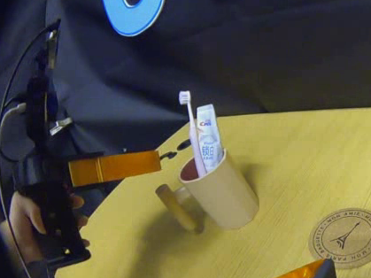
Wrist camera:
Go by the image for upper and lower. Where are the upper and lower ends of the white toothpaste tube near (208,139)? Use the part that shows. (205,105) and (214,172)
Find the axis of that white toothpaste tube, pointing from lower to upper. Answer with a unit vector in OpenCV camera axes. x=-0.09, y=-0.95, z=0.30
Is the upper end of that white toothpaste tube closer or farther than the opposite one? farther
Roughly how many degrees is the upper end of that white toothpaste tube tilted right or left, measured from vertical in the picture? 7° left
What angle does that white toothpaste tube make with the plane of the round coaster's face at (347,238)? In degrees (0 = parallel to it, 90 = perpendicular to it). 47°
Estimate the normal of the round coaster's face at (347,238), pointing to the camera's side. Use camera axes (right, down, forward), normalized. x=-0.52, y=-0.81, z=-0.27
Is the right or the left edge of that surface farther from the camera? the left edge
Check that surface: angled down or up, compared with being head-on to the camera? up
